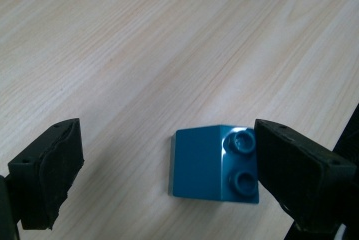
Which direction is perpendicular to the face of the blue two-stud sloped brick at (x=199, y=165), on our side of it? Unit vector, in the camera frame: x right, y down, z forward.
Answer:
(-0.55, -0.28, -0.79)
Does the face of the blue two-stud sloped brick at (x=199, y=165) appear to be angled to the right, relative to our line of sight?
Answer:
Nope
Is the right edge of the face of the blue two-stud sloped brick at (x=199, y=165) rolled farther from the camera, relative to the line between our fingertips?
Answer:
Nope
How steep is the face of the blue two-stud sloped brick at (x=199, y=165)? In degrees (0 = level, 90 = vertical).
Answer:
45°
